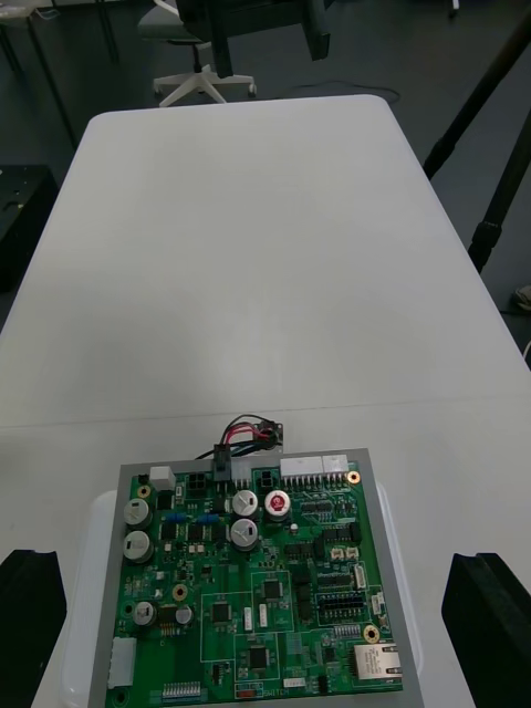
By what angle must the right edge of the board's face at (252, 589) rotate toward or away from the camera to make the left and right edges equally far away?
Turn it away from the camera by 3 deg.
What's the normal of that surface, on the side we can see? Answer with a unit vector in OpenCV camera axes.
(-0.03, -0.58, -0.81)
